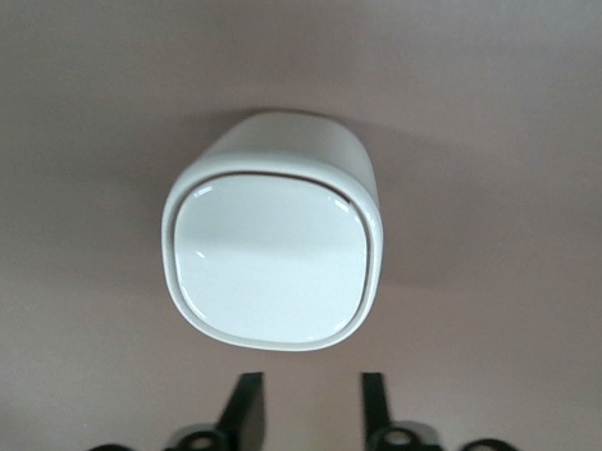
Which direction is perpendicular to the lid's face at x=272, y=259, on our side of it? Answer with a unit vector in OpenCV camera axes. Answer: (-0.13, 0.45, -0.88)
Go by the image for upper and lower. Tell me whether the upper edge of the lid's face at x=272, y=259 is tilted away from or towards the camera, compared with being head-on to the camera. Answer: towards the camera
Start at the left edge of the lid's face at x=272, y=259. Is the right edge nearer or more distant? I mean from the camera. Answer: nearer
